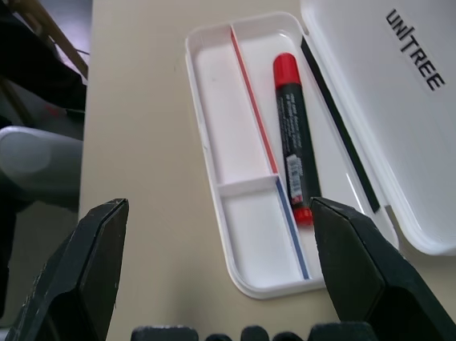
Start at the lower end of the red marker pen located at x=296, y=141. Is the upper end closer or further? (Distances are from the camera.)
further
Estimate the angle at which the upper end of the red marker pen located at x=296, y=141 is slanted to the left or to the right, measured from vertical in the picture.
left by 8°
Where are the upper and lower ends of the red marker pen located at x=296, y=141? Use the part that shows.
x=283, y=53 and x=308, y=225
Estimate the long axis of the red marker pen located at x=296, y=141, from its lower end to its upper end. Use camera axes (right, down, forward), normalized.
[-0.03, -0.88, 0.48]
